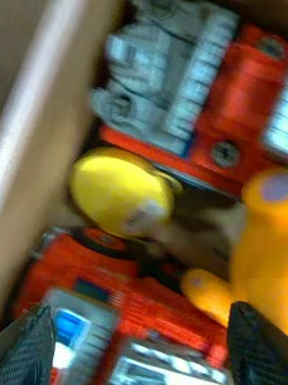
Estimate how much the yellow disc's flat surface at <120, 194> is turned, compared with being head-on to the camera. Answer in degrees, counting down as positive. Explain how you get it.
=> Normal (right, down, forward): [-0.34, 0.56, -0.75]
Result: 38
